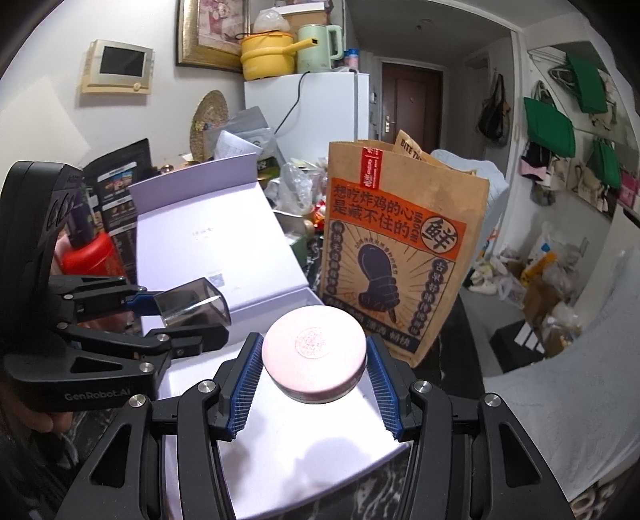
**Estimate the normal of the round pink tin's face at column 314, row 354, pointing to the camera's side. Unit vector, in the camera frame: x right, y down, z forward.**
[-0.09, -0.77, -0.63]

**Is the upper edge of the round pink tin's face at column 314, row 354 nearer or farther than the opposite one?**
farther

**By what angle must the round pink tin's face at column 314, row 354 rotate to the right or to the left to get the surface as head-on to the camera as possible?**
turn it 7 degrees to the right

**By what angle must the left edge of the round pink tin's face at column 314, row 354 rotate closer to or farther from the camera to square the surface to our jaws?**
turn it 6 degrees closer to the camera

